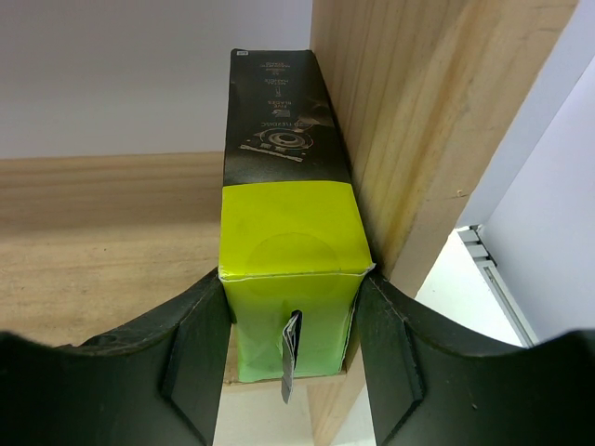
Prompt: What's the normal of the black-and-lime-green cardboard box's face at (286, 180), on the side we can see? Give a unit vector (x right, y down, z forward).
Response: [0.05, -0.66, -0.75]

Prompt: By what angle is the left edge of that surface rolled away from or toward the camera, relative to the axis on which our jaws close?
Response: 2° toward.

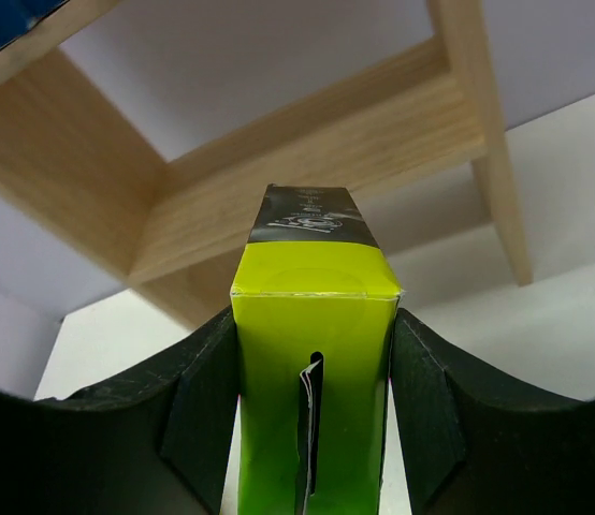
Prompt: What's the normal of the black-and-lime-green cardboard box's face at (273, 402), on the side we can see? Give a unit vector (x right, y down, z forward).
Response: [-0.06, 0.24, -0.97]

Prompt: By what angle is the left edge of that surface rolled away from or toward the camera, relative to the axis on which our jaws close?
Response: 1° away.

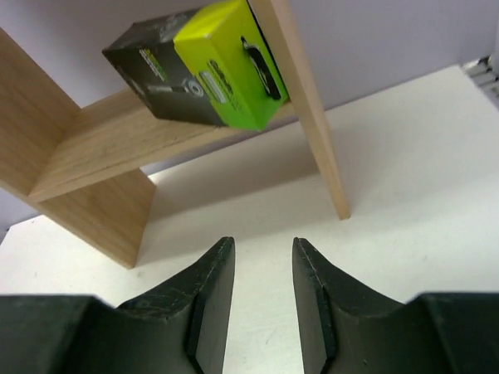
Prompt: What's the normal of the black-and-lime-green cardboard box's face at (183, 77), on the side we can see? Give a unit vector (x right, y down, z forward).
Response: [-0.53, 0.77, -0.36]

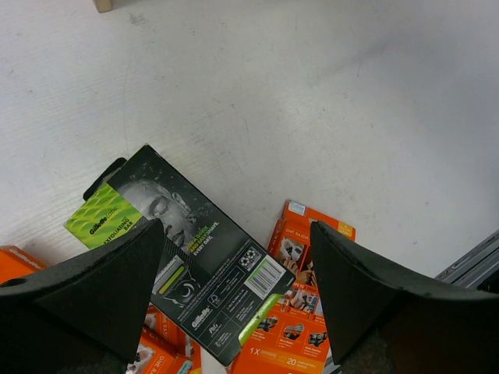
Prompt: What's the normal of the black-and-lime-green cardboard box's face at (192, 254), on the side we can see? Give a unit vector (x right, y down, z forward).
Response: [0.16, -0.16, -0.97]

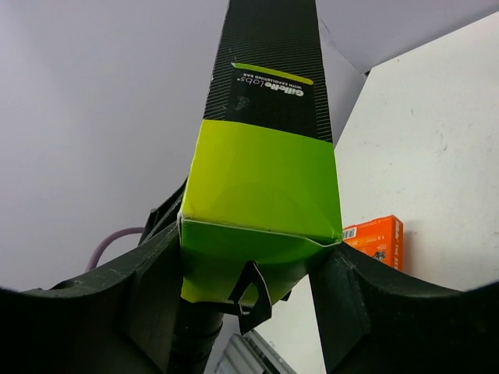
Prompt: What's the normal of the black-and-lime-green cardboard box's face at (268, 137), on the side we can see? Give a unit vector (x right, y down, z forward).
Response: [0.15, -0.51, -0.85]

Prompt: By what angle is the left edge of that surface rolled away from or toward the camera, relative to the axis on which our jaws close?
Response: 8° toward.

